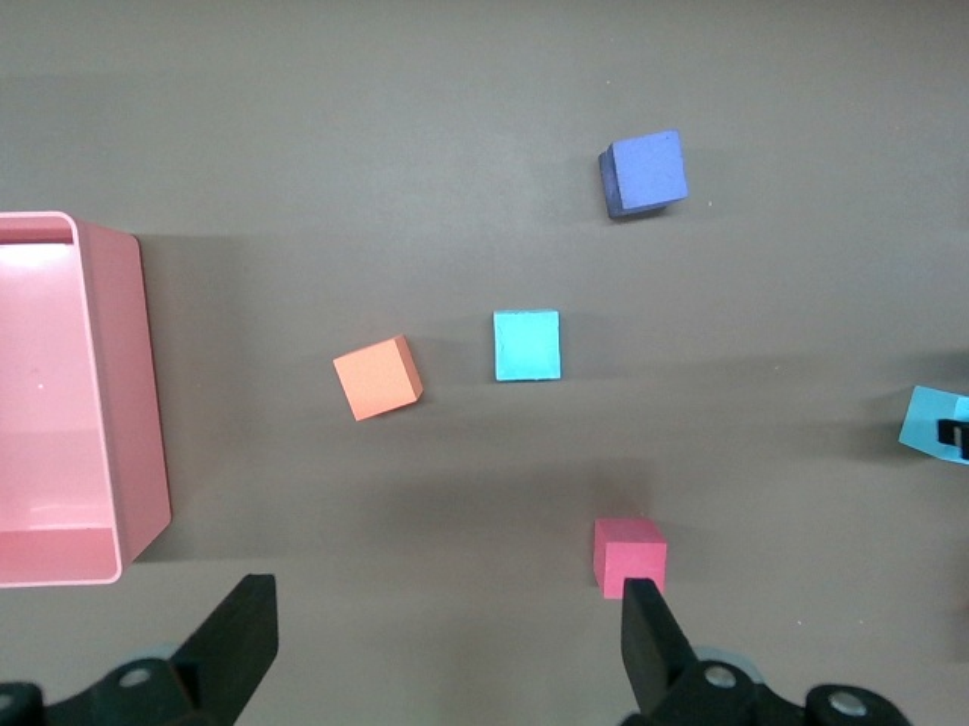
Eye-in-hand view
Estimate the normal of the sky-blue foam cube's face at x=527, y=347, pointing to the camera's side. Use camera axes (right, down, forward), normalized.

x=0.00, y=0.12, z=-0.99

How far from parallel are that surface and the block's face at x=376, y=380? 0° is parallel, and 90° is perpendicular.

1 deg

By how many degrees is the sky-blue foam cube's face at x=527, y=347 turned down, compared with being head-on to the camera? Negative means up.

5

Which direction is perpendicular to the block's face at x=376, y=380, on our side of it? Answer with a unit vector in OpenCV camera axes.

x=0.01, y=0.12, z=-0.99

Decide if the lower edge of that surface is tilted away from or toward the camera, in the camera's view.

away from the camera

